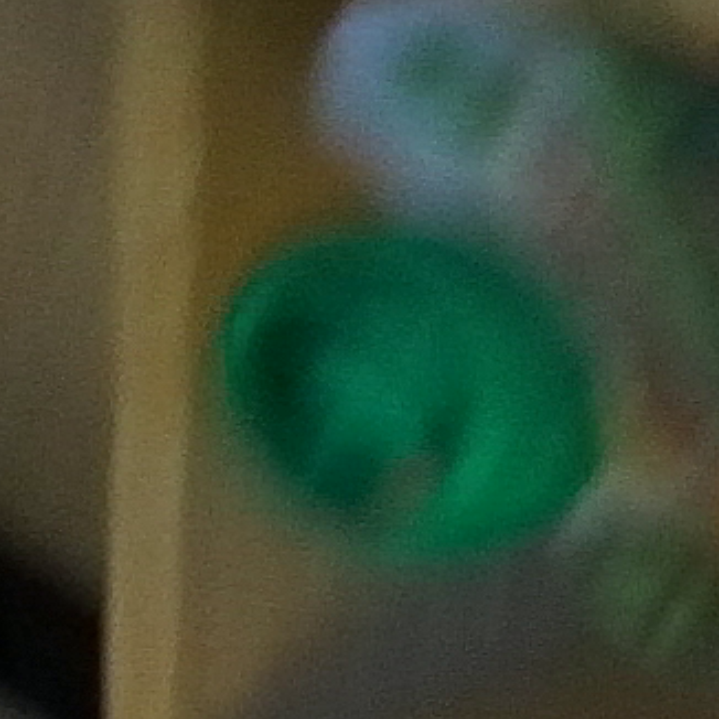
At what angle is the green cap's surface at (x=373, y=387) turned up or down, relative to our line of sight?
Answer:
8° down.
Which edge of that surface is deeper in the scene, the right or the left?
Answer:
The left edge.
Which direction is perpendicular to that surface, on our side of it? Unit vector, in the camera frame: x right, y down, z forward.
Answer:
(-0.51, 0.11, -0.85)
